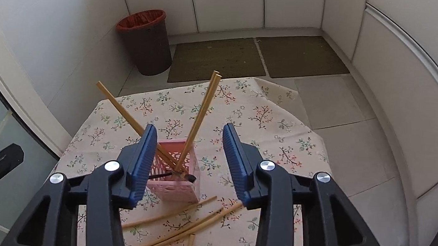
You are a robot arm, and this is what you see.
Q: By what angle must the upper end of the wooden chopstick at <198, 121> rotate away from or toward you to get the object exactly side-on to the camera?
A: Turn it away from me by 23 deg
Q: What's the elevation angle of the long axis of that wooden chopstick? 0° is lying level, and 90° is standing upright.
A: 49 deg
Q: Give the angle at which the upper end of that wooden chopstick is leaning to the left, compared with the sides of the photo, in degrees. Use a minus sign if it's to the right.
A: -23
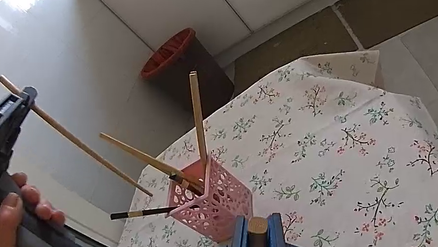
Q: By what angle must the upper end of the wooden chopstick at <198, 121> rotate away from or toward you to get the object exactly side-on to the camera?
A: Turn it away from me by 11 deg
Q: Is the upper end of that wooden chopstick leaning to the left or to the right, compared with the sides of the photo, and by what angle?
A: To the left by 7 deg
